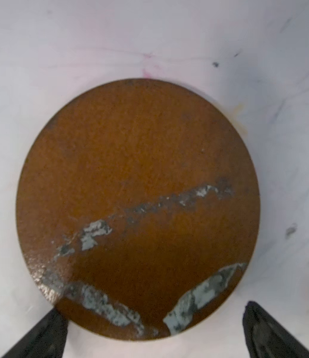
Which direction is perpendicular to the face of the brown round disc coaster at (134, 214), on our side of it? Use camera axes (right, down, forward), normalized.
[0.09, -0.07, -0.99]
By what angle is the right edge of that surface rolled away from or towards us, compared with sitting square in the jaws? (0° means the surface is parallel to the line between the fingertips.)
away by 6 deg
